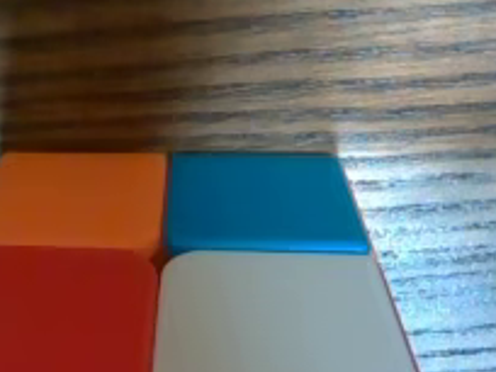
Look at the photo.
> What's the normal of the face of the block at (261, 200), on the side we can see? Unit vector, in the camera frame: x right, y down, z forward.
(0.03, -0.89, -0.46)
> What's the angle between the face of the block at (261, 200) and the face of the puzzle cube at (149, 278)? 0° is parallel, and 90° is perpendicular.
1°
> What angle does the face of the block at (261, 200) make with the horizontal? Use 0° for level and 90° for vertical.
90°
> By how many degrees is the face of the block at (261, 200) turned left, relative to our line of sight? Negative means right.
-4
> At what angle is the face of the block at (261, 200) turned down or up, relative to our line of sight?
up by 62°
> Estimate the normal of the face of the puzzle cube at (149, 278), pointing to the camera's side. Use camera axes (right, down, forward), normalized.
(0.03, -0.88, -0.47)
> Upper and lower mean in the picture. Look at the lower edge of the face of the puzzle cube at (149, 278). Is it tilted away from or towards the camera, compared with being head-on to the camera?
towards
